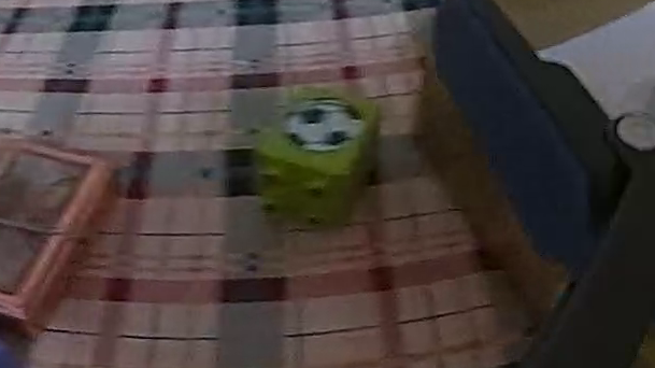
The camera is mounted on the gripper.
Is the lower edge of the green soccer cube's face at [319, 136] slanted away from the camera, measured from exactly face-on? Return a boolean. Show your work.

Normal (right, down, forward): x=0.02, y=-0.64, z=-0.76
Result: False

